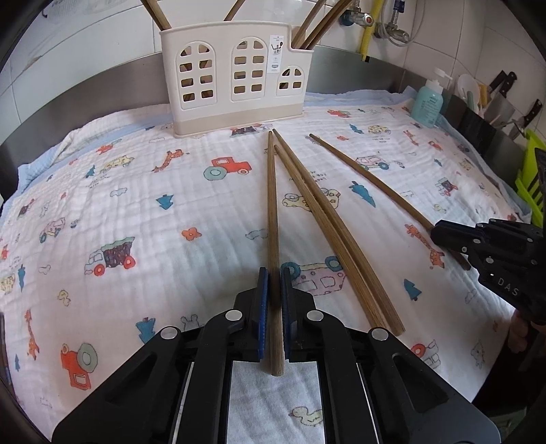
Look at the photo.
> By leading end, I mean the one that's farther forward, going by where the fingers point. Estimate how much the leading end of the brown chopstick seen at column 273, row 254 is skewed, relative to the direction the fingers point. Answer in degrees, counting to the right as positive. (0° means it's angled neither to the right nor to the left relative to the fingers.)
-2
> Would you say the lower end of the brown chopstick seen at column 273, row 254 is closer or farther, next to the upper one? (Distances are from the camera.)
closer
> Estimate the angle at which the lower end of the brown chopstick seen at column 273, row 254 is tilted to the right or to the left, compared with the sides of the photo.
right by 2°
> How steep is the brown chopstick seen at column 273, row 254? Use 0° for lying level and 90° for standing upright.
1°
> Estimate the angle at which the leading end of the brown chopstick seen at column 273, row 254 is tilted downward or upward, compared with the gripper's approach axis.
up by 37°
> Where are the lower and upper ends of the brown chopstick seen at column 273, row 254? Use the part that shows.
column 277, row 375 and column 270, row 131
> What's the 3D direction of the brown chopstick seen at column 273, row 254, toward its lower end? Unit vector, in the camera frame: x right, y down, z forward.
(0.02, 0.79, -0.61)
